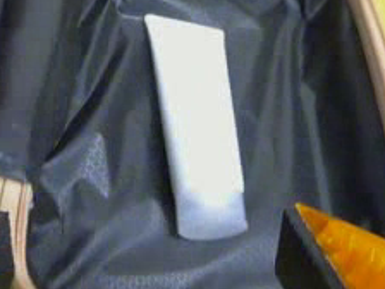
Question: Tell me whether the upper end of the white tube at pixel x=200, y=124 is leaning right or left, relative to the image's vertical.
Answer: Left

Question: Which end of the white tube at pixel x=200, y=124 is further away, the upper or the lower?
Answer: The upper end

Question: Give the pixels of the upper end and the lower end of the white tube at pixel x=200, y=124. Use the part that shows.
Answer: x=182, y=10 and x=216, y=238

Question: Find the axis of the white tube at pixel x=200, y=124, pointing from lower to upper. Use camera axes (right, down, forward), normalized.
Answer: (-0.11, -0.89, 0.45)

